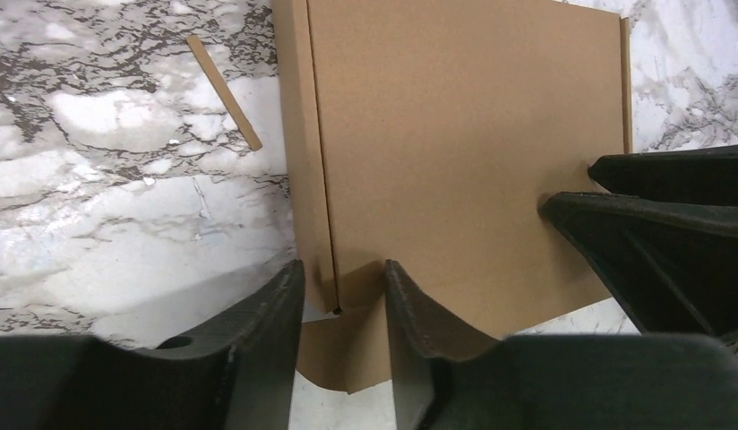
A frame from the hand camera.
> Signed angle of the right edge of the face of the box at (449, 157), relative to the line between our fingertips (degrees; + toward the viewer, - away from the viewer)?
-26
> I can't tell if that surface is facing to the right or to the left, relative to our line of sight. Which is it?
To the right.
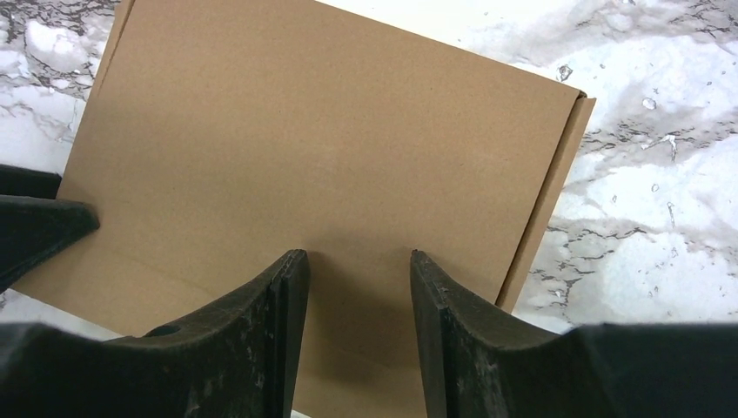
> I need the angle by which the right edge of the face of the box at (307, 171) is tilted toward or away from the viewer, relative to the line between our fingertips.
Toward the viewer by 4 deg.
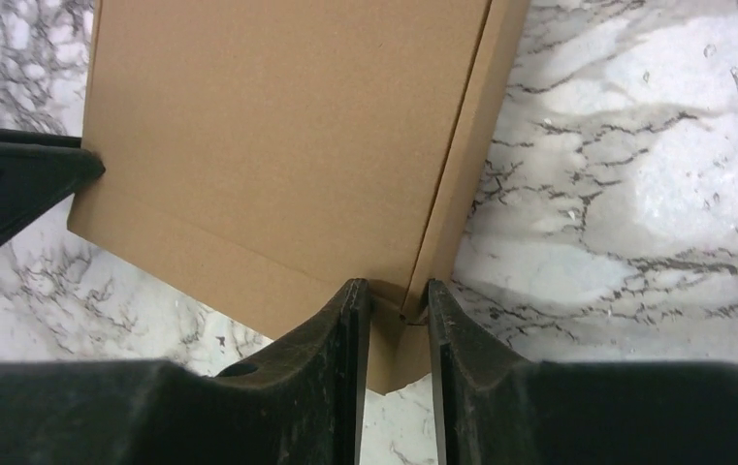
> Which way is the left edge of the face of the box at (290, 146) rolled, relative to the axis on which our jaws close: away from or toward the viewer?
Away from the viewer.
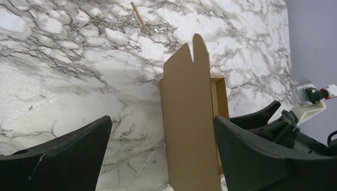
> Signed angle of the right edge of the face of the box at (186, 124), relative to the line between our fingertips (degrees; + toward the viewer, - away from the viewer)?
71
